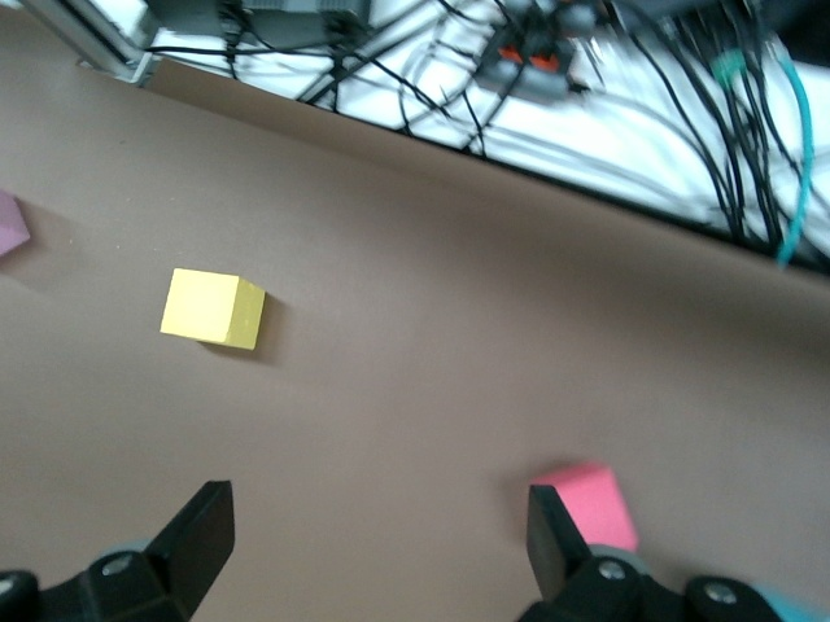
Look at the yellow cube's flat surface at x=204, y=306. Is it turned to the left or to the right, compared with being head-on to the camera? left
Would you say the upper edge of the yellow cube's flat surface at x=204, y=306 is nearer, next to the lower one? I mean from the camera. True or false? false
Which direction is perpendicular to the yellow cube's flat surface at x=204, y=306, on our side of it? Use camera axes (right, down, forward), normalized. [-0.11, -0.17, -0.98]
